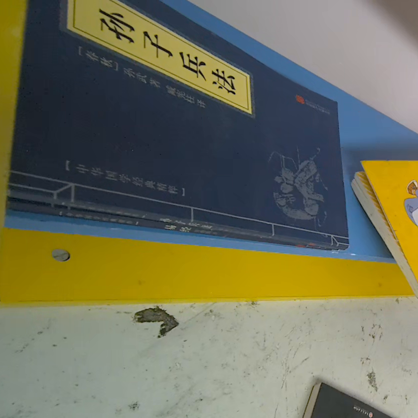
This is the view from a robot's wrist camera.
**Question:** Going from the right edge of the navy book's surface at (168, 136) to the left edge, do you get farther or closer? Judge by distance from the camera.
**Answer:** Closer.

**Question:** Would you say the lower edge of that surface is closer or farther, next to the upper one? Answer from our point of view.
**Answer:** Closer.

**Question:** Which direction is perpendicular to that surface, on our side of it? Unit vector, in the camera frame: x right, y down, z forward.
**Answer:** [0.35, -0.33, -0.88]

